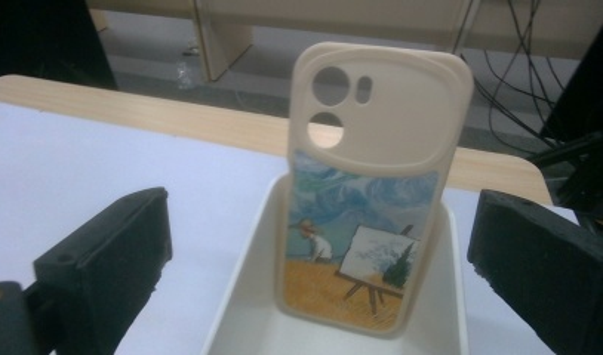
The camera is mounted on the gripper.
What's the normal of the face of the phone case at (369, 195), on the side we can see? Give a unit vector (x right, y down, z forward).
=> x=-0.20, y=0.37, z=-0.91
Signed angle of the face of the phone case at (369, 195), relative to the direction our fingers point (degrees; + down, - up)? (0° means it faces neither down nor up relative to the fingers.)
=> 5
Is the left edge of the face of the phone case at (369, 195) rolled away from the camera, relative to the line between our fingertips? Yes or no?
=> Yes.
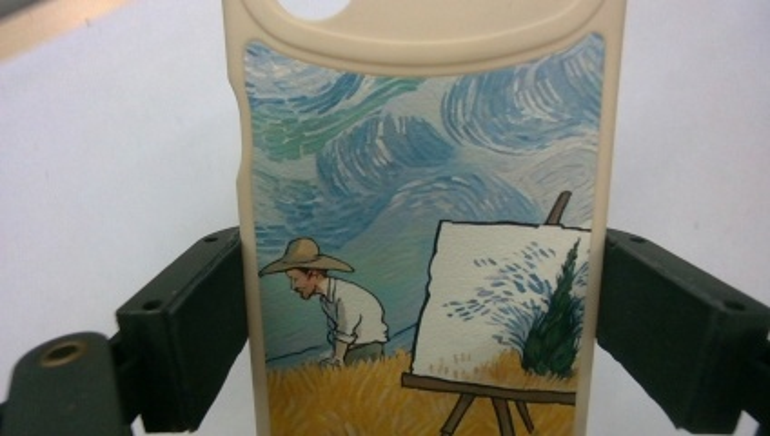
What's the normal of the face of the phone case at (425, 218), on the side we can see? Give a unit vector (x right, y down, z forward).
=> x=-0.01, y=0.18, z=-0.98
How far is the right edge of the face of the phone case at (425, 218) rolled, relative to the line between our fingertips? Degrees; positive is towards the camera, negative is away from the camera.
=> 1
